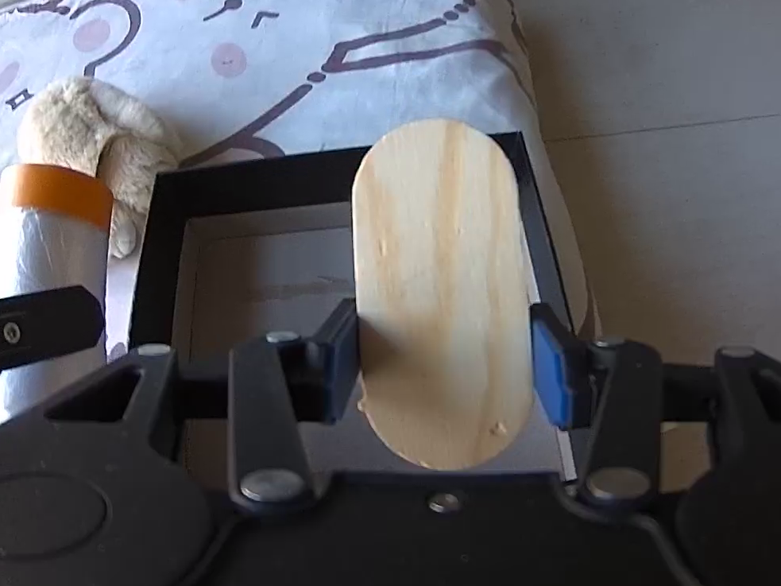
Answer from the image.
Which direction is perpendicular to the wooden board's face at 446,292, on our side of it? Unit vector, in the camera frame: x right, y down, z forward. (-0.11, -0.06, -0.99)
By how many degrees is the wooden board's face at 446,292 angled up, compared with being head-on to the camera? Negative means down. 3
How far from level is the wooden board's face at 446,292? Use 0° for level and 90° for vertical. 22°.
